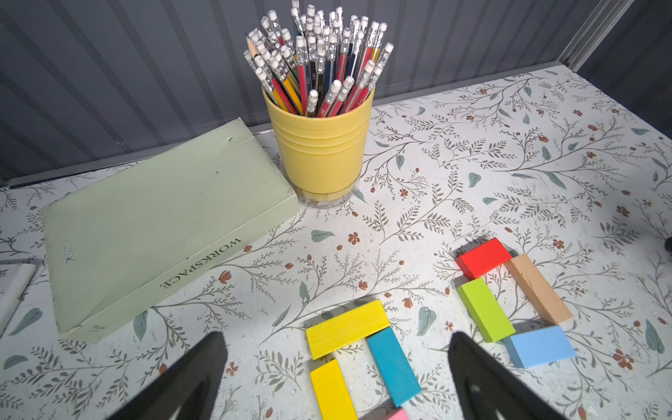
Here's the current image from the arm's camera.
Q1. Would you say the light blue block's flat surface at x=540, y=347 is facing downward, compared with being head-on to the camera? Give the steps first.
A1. Normal (right, down, forward): (0.00, -0.52, -0.86)
Result: No

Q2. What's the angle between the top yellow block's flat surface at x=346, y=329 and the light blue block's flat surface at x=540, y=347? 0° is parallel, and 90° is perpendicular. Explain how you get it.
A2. Normal (right, down, forward): (0.01, -0.51, -0.86)
Other normal: (0.00, -0.52, -0.86)
Result: 1°

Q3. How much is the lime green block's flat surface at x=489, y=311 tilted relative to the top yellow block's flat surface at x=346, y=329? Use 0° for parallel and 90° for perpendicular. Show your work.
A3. Normal (right, down, forward): (-0.01, -0.51, -0.86)
Other normal: (0.01, -0.51, -0.86)
Result: 1°

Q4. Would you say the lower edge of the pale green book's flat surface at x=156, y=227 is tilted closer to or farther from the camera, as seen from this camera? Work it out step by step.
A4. Normal (right, down, forward): (0.02, -0.50, -0.86)
Result: Closer to the camera

